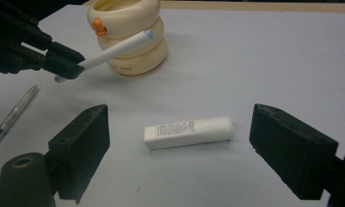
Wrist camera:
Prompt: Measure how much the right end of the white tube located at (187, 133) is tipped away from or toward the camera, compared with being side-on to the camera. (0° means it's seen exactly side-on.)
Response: 2 degrees toward.

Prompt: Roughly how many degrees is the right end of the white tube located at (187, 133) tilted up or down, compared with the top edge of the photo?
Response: 9 degrees up.

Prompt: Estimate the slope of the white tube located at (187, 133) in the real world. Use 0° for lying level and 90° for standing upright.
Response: 3 degrees.

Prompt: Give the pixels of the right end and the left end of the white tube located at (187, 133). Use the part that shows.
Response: (232, 126) and (144, 140)

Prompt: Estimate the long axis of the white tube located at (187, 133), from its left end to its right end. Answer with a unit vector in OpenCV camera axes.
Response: (0.98, -0.17, -0.08)

